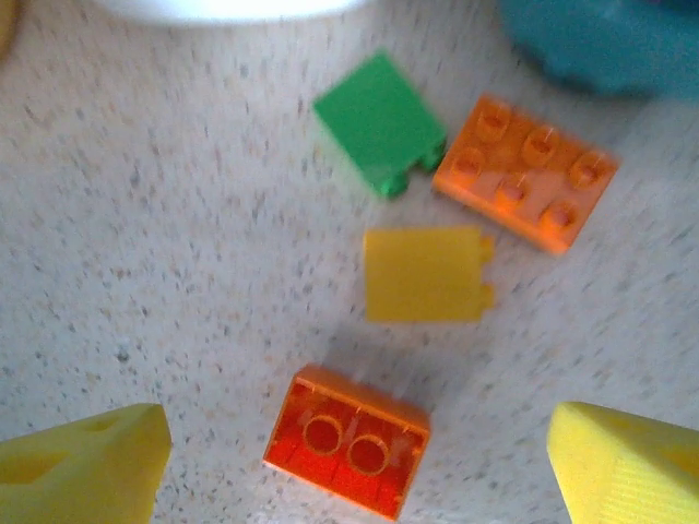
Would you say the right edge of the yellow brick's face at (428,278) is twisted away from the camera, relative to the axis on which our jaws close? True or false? False.
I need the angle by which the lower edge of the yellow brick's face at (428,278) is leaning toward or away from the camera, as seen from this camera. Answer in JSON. {"direction": "away", "degrees": 3}
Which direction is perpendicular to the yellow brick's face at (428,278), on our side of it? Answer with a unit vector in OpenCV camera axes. (-0.17, 0.02, -0.99)
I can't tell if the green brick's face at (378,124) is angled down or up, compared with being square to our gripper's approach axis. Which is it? Up.
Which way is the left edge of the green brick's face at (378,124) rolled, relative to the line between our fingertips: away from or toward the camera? Away.
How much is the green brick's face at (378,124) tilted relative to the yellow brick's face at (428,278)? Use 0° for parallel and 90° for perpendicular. 2°.
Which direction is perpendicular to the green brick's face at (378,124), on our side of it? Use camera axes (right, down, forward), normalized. (-0.17, -0.01, -0.99)
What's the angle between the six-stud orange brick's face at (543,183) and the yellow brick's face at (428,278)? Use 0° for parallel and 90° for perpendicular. 1°.
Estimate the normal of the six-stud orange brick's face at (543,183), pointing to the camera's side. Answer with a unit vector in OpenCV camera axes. (-0.17, 0.00, -0.99)
